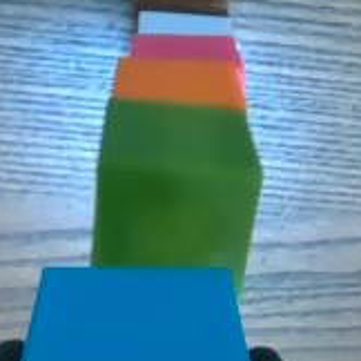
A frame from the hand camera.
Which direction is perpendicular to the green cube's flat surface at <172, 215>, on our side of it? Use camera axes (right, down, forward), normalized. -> [-0.13, 0.41, -0.90]
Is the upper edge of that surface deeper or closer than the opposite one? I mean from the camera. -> closer
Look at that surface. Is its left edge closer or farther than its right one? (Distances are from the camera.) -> farther
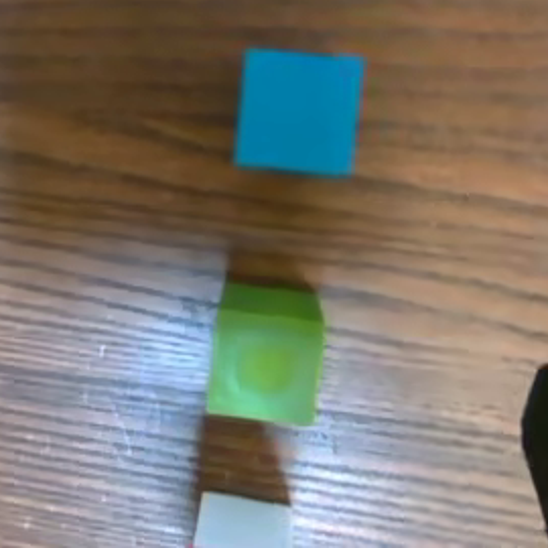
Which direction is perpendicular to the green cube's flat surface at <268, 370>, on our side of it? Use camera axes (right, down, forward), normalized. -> [0.02, 0.21, -0.98]
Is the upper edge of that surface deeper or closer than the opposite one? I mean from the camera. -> closer
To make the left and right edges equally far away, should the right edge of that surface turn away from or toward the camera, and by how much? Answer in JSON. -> {"turn": "toward", "degrees": 1}
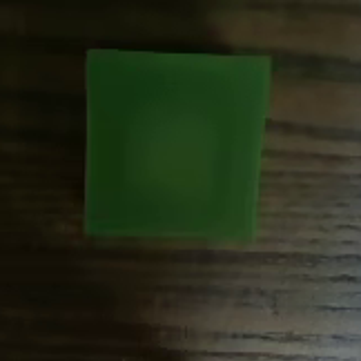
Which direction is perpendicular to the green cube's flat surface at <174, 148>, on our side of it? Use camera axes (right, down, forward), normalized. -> [0.09, 0.09, -0.99]
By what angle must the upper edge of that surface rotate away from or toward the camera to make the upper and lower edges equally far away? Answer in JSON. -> {"turn": "away", "degrees": 3}
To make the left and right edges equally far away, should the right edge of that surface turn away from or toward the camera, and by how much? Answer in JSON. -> {"turn": "toward", "degrees": 5}
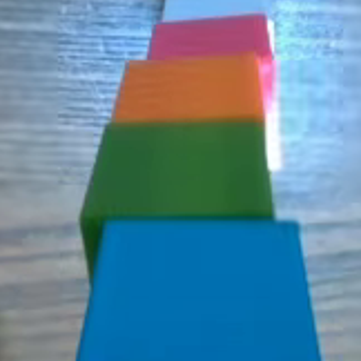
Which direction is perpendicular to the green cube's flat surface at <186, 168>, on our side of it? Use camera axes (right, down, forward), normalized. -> [-0.09, -0.78, -0.62]
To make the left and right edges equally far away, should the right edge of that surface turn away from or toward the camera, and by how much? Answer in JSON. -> {"turn": "away", "degrees": 8}
